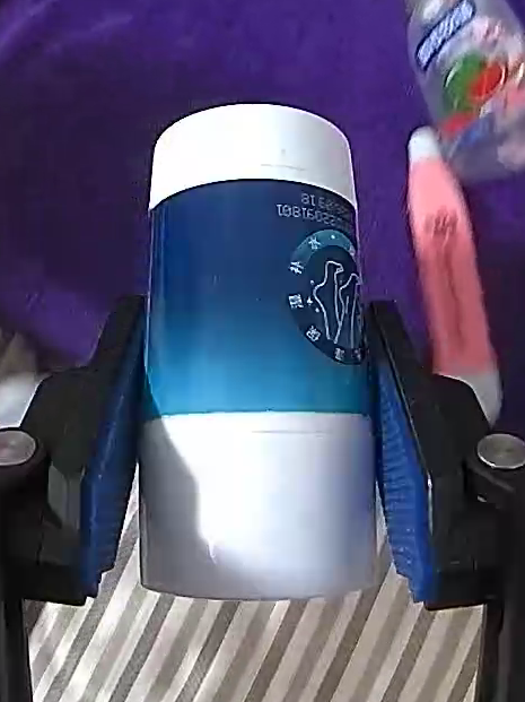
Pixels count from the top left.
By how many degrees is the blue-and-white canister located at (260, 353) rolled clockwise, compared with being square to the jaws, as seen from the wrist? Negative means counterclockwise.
1
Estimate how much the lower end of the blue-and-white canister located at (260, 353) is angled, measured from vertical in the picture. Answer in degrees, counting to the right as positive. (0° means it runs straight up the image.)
-1
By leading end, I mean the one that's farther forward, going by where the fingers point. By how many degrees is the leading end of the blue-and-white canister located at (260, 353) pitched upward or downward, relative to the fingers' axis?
upward by 49 deg
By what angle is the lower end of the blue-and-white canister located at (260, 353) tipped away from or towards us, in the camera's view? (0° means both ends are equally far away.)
towards us by 10 deg
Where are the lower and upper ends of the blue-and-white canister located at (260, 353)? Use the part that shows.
(255, 599) and (265, 104)
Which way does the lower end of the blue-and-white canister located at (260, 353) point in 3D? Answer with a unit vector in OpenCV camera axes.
[-0.02, 0.99, -0.16]
